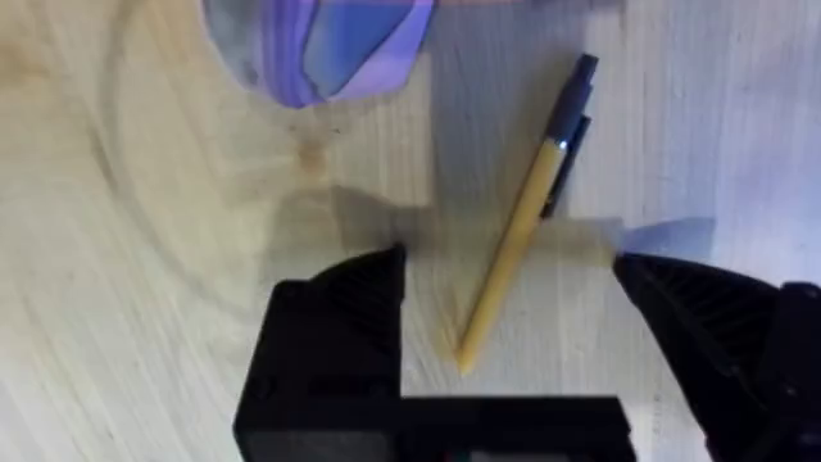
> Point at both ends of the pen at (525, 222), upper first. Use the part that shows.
(599, 58) and (457, 371)
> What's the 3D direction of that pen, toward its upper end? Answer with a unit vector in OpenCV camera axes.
x=0.33, y=-0.89, z=-0.33
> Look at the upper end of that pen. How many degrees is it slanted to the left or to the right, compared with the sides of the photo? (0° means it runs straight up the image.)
25 degrees right.
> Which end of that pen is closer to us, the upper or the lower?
Upper.
